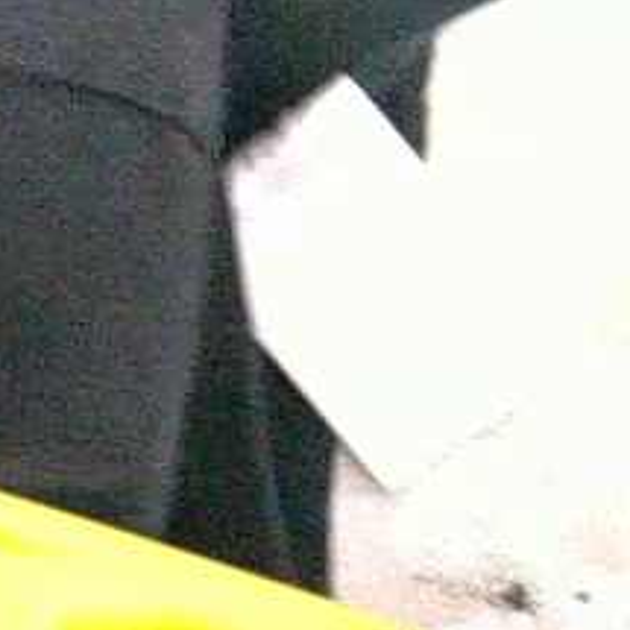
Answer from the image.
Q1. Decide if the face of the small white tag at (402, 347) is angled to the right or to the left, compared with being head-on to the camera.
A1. Right.

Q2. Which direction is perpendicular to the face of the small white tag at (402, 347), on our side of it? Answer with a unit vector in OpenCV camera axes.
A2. (0.27, -0.06, -0.96)

